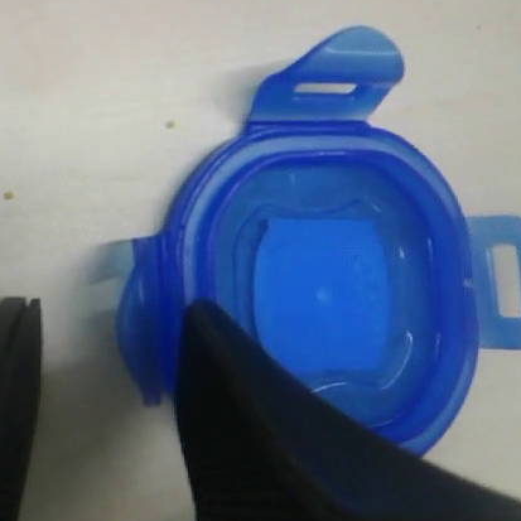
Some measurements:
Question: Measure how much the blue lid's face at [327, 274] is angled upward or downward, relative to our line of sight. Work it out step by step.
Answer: Normal (right, down, forward): x=0.52, y=-0.01, z=-0.85
Result: 0 degrees.

